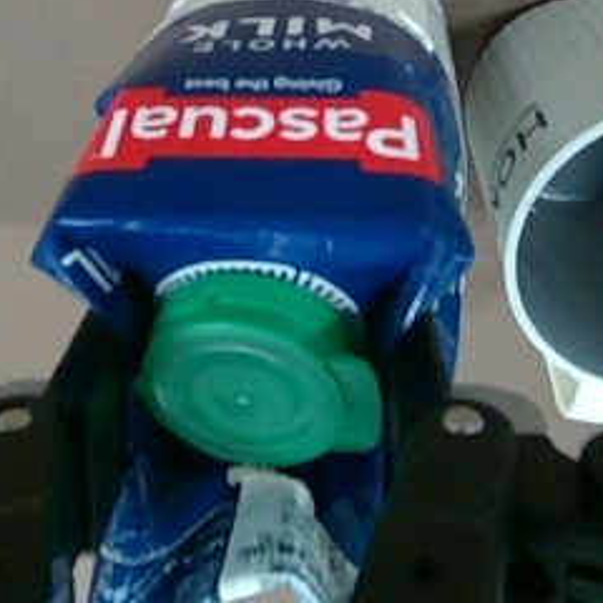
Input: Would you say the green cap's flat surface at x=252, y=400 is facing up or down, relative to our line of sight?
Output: Down.
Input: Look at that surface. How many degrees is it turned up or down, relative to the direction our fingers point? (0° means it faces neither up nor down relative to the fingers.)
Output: Down by 20°.
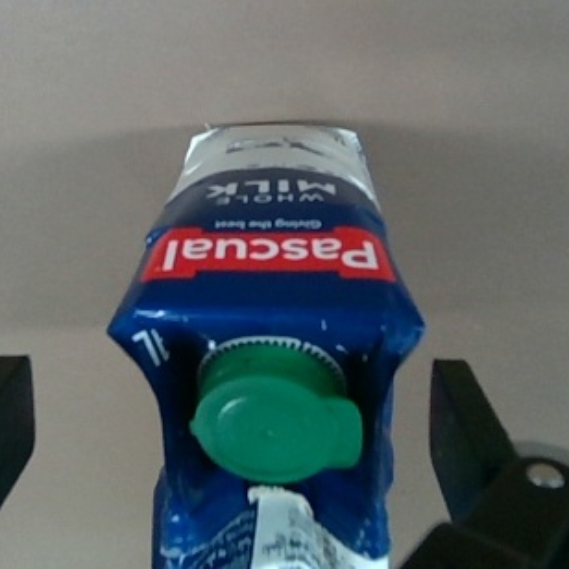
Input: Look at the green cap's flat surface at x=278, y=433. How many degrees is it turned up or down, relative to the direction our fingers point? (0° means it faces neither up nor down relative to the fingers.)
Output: Down by 13°.
